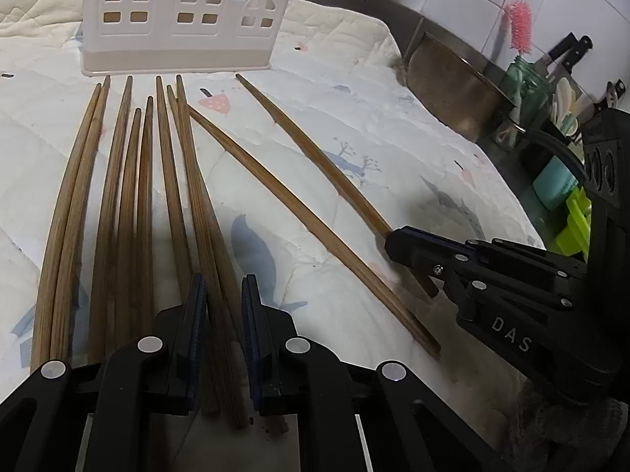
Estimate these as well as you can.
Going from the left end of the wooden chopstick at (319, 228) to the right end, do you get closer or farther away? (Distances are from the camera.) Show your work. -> Ends: right (439, 354); left (188, 108)
Axis, left to right (right, down, forward): (0.71, 0.69, -0.15)
Result: closer
